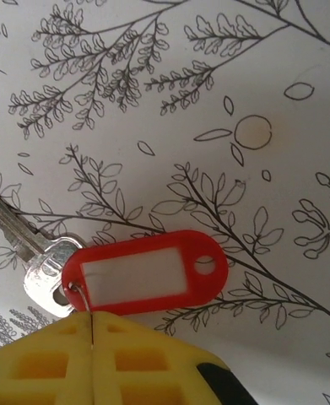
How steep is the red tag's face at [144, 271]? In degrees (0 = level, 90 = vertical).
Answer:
1 deg
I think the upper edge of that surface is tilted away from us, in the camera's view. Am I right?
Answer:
nope
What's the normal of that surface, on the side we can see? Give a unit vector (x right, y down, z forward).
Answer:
[-0.03, 0.15, -0.99]
